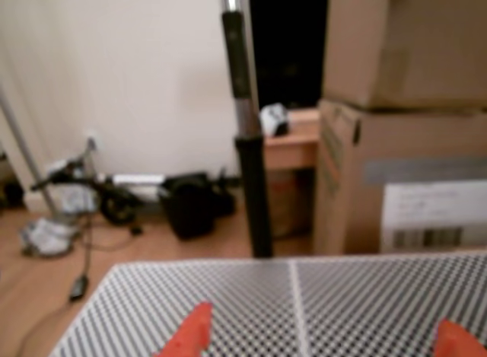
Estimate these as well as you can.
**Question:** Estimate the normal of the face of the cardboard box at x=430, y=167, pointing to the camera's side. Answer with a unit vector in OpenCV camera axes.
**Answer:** (-0.08, 0.36, -0.93)

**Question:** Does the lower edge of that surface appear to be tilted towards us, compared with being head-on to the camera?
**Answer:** No.

